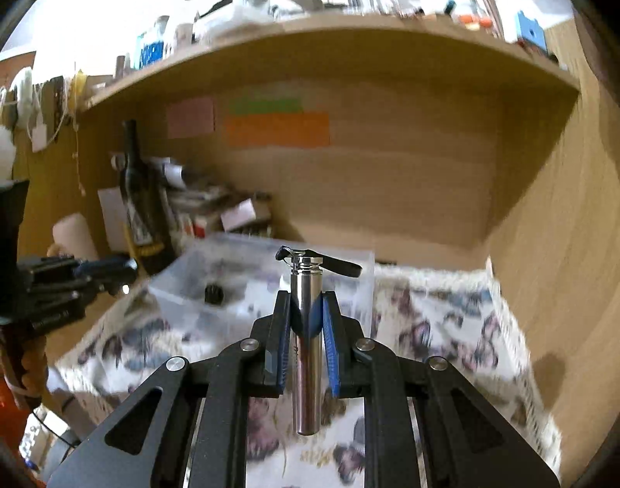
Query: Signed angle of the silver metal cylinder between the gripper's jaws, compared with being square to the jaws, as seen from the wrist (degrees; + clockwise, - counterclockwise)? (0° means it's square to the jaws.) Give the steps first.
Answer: Ends: upper (307, 255); lower (307, 435)
Axis, lower to upper (right, down, forward): x=-0.01, y=-0.97, z=0.23
Fingers: x=-0.03, y=-0.27, z=0.96
Result: 0
